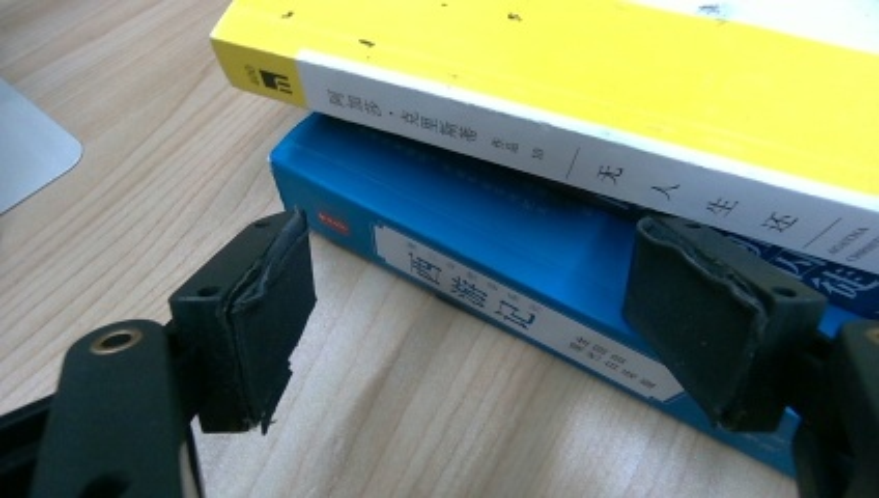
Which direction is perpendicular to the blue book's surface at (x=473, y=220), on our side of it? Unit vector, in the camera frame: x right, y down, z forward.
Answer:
x=-0.01, y=-0.46, z=-0.89
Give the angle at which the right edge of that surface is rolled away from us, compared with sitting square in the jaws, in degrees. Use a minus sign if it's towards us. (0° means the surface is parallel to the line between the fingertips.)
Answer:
-1
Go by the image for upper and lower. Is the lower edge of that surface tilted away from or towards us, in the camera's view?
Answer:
towards
